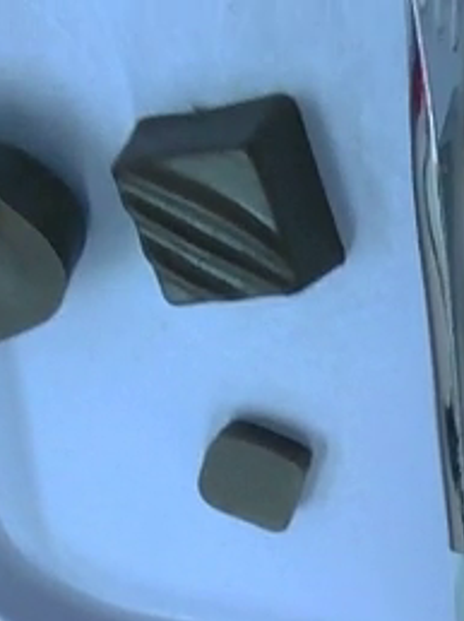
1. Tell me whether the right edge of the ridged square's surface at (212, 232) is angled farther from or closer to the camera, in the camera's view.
Closer.
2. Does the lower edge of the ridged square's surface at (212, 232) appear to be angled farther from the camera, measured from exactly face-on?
Yes.
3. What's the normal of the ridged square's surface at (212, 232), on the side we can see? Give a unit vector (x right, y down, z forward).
[-0.30, 0.39, -0.87]
